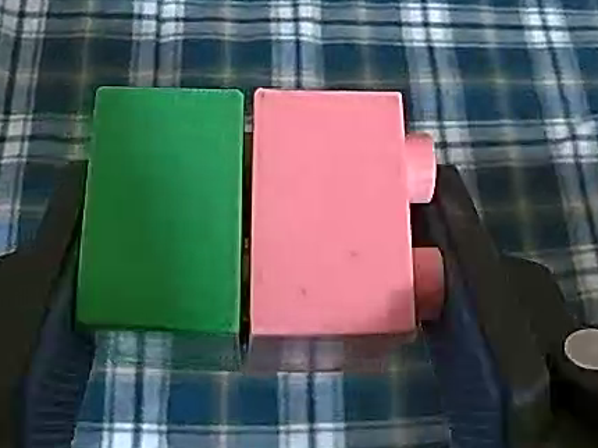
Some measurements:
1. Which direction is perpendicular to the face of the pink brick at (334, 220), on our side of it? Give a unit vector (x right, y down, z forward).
(0.07, -0.32, -0.94)
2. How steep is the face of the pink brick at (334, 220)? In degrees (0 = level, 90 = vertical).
7 deg
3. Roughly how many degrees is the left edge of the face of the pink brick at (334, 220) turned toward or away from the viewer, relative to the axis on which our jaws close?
Toward by 1 deg
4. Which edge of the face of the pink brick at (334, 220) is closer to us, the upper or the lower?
Lower
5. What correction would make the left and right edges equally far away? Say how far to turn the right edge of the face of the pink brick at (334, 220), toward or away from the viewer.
Turn it toward the viewer by 6 deg
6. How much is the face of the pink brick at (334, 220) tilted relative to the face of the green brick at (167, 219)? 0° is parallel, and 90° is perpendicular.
1 deg
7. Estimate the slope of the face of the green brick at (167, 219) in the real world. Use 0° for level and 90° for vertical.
8 deg
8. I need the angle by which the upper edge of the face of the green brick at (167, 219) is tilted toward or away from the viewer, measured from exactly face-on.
Away by 19 deg
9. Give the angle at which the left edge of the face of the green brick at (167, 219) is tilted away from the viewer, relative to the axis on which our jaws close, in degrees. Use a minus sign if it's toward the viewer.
0
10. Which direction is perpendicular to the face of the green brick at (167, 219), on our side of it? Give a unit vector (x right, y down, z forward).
(0.05, -0.32, -0.95)
